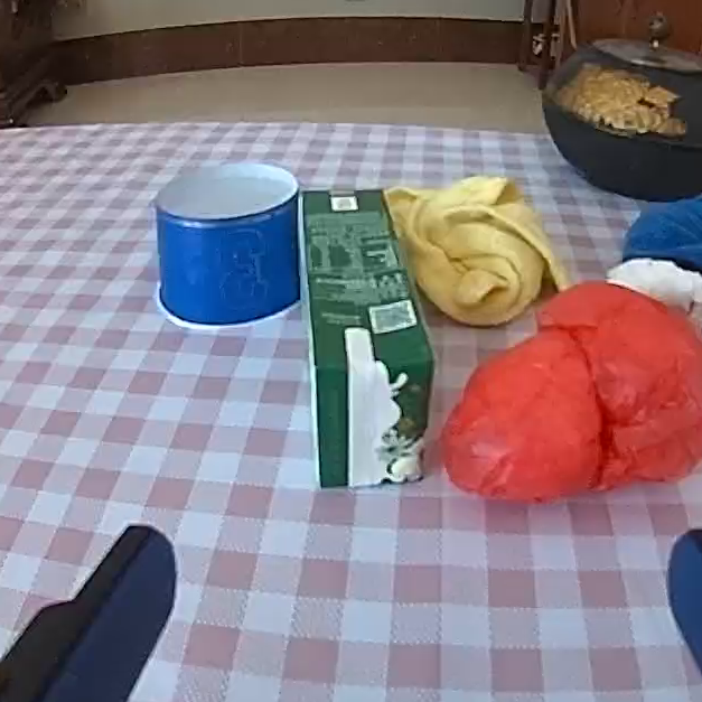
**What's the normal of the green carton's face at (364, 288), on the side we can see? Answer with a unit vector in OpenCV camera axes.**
[0.01, -0.79, -0.61]

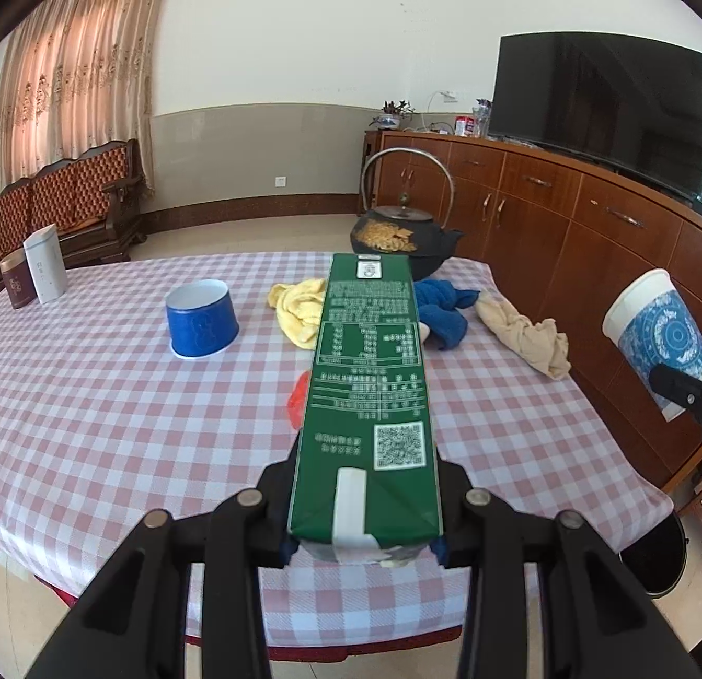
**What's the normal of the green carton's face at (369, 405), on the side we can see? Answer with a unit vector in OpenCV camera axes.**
[-0.01, -0.70, -0.71]

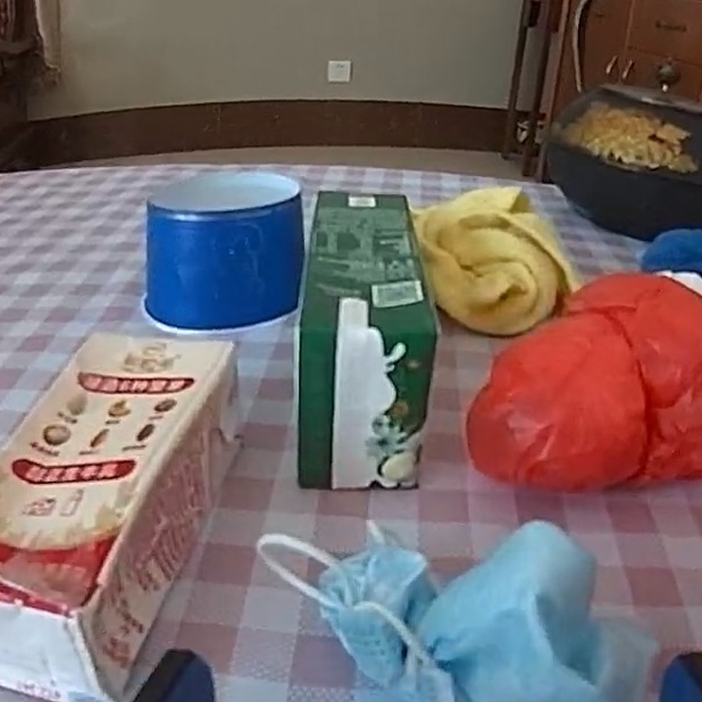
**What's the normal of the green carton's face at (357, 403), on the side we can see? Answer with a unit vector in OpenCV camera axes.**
[-0.07, 0.41, -0.91]

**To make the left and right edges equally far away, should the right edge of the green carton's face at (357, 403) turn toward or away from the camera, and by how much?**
Turn it away from the camera by 4 degrees

